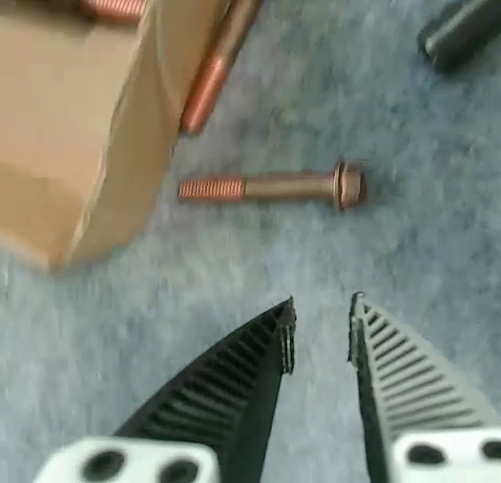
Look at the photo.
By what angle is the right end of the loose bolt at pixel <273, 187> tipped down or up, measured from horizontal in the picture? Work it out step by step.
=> Ends: right <364, 184>; left <177, 190>
Result: 2 degrees up
